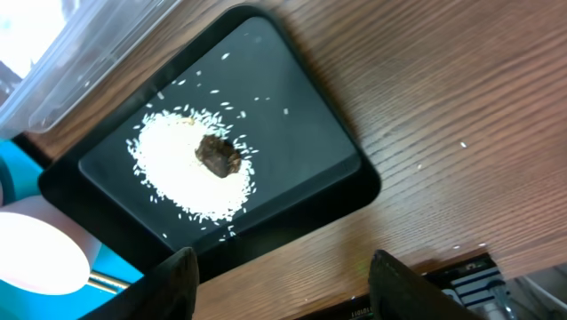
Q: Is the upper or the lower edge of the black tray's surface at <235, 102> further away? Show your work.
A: Normal (right, down, forward): (-0.06, 0.50, -0.87)
Result: The lower edge
